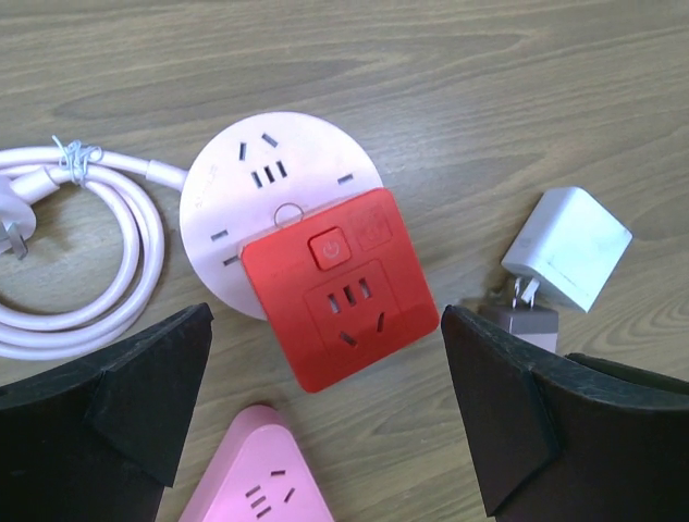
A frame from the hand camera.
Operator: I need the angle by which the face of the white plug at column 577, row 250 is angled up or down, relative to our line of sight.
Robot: Down by 4°.
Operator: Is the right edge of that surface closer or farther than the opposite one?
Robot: Farther.
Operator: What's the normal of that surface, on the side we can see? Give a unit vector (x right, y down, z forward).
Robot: x=0.24, y=0.06, z=-0.97
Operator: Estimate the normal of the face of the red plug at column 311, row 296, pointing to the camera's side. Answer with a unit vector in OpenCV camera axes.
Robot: x=0.26, y=0.08, z=-0.96
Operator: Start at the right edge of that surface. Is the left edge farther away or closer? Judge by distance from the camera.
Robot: Closer.
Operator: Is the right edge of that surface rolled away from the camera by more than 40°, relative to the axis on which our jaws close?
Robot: No.
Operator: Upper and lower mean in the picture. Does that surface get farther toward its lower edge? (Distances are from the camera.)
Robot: Yes.
